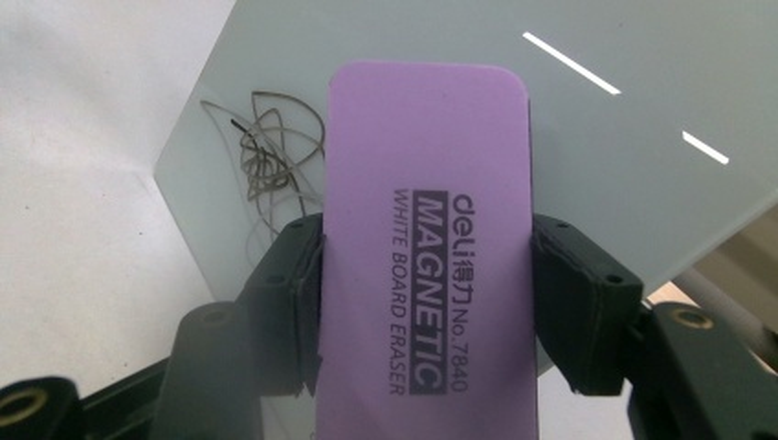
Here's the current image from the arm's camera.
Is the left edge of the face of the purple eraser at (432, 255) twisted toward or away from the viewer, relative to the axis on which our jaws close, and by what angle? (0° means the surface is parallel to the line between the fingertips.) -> 0°.
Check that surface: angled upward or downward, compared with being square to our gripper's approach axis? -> Up.
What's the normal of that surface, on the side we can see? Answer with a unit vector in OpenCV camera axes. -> x=0.01, y=-0.12, z=-0.99
